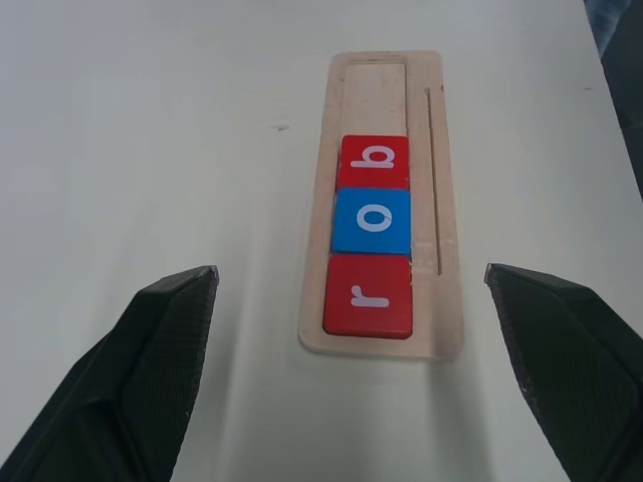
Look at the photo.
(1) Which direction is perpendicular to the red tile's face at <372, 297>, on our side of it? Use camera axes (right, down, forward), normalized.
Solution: x=-0.10, y=-0.48, z=-0.87
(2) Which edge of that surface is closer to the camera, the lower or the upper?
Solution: The lower edge.
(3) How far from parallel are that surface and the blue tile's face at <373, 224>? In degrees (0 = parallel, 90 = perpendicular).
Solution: 1°.
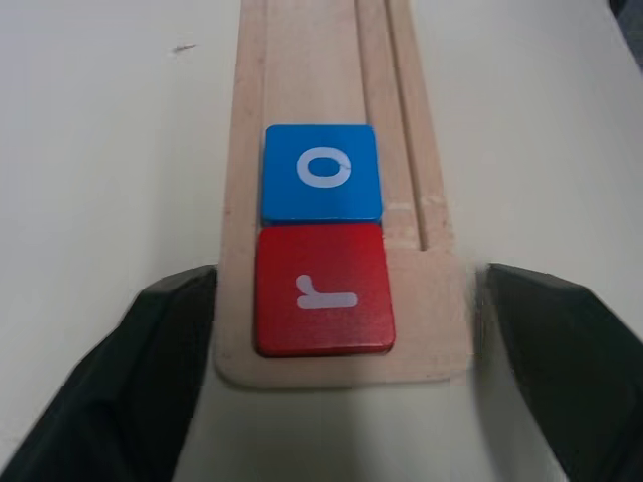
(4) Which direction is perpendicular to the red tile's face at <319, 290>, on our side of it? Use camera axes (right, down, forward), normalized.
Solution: x=0.02, y=-0.40, z=-0.92
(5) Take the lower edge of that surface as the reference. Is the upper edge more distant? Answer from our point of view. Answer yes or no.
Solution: Yes.
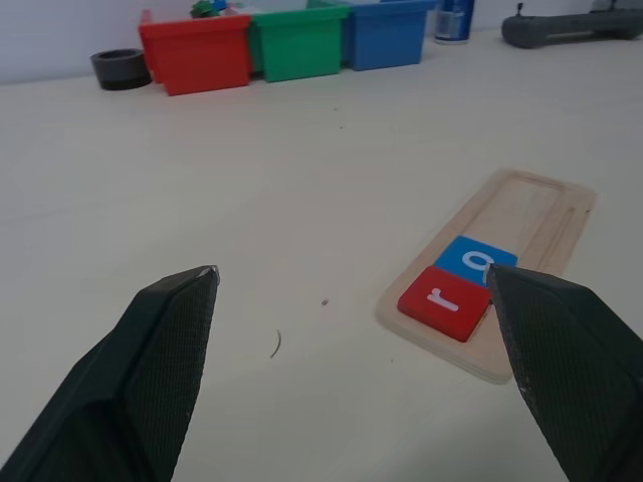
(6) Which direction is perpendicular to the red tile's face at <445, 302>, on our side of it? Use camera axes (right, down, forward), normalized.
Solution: x=-0.03, y=-0.80, z=-0.60
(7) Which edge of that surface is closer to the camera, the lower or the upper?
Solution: The lower edge.
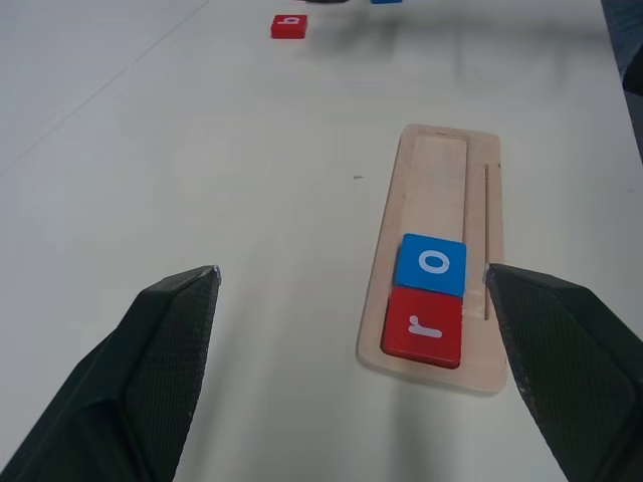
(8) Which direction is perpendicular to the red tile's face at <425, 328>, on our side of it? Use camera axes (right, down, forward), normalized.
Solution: x=-0.04, y=-0.61, z=-0.79
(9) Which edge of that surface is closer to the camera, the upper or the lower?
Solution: The lower edge.
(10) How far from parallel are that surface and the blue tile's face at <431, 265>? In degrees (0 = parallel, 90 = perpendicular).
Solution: 1°.
